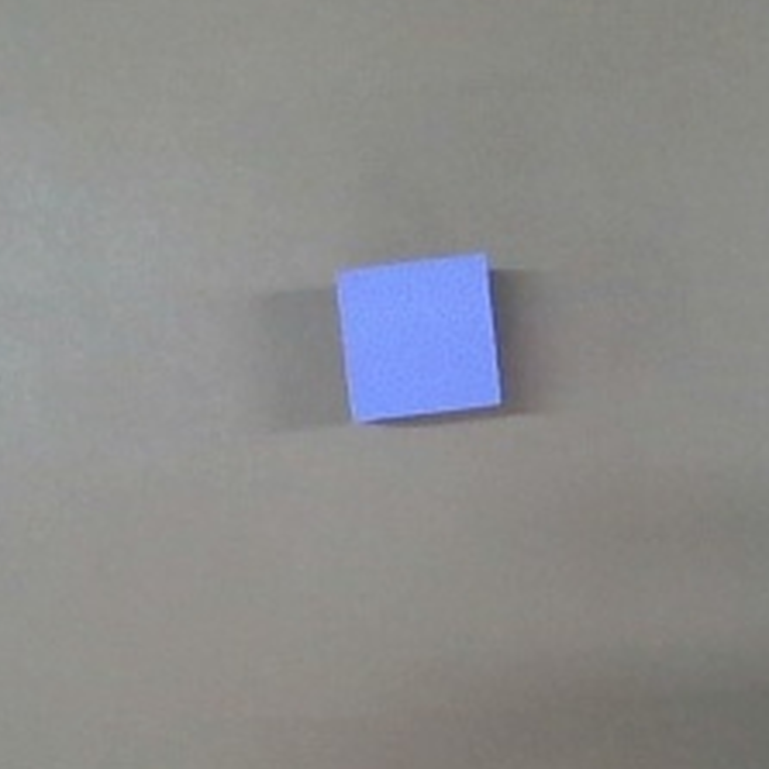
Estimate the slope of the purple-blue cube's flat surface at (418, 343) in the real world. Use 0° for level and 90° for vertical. 1°.
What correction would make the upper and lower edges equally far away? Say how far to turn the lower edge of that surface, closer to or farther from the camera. Turn it farther from the camera by 3°.
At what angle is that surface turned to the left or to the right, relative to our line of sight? To the right by 1°.
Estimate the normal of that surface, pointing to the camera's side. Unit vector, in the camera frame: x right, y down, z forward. x=0.00, y=-0.01, z=-1.00
